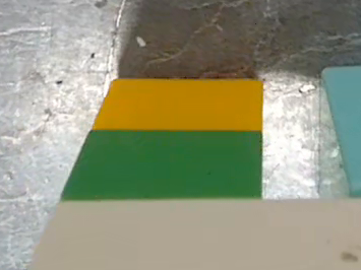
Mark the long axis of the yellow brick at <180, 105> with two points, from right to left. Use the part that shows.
<264, 105> and <93, 104>
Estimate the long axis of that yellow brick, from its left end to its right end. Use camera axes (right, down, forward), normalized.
x=1.00, y=0.02, z=-0.05
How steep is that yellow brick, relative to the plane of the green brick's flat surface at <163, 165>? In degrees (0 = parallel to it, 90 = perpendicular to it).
0 deg
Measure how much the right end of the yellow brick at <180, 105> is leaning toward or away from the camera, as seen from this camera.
3 deg toward the camera
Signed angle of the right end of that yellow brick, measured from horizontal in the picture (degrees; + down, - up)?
0
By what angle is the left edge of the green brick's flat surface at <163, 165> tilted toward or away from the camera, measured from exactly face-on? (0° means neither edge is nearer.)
2 deg away from the camera
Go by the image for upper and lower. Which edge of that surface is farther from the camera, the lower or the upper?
the upper edge
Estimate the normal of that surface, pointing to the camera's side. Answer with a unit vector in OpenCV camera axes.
x=-0.01, y=-0.86, z=-0.52
